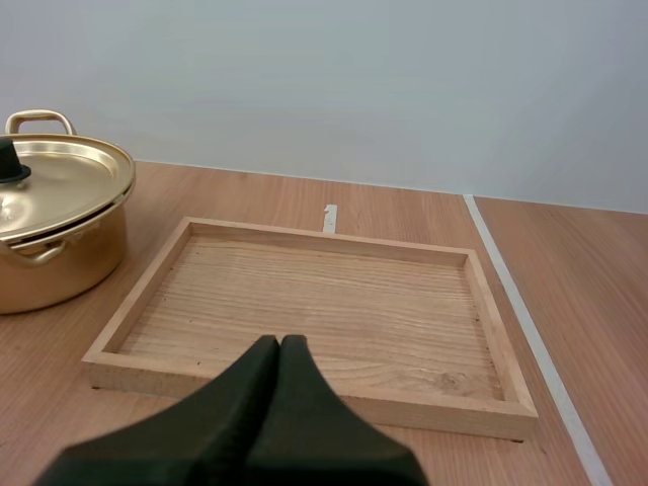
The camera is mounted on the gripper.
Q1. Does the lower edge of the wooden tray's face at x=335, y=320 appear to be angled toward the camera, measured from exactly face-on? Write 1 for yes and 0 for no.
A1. 1

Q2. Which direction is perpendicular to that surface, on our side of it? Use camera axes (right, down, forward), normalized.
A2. x=0.08, y=-0.81, z=-0.59

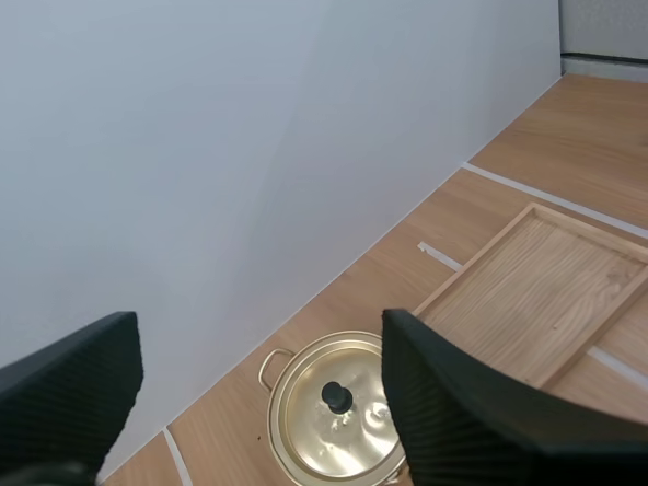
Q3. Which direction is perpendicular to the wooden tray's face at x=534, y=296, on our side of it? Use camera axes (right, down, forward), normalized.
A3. x=-0.38, y=-0.63, z=-0.68

